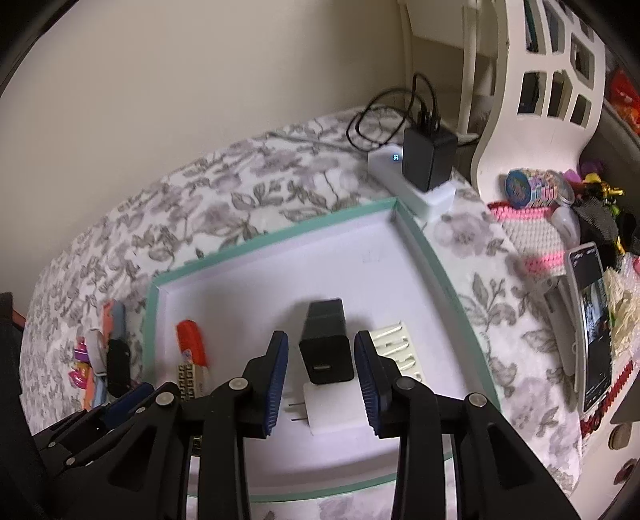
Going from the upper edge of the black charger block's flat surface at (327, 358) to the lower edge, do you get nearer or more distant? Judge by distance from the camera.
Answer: More distant
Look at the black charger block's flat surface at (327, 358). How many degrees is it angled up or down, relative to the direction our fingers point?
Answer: 7° down
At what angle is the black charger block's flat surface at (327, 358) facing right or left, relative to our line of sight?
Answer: 2° right
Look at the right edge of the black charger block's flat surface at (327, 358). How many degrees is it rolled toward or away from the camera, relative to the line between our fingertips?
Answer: 0°
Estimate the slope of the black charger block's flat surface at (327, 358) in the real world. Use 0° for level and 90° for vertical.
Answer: 52°
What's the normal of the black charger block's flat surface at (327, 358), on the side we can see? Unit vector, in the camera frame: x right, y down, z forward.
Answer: (0.00, 0.31, -0.95)
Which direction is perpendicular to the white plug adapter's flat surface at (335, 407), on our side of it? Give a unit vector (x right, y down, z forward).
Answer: (-0.17, -0.52, -0.84)
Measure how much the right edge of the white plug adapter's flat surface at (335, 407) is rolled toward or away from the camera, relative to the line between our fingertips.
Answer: 10° toward
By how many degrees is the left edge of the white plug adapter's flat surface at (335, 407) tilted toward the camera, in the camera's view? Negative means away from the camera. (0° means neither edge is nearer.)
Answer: -6
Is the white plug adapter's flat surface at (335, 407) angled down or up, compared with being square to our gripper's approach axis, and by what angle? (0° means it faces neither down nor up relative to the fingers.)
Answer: 43° up
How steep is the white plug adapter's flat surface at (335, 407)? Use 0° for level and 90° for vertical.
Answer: 1°
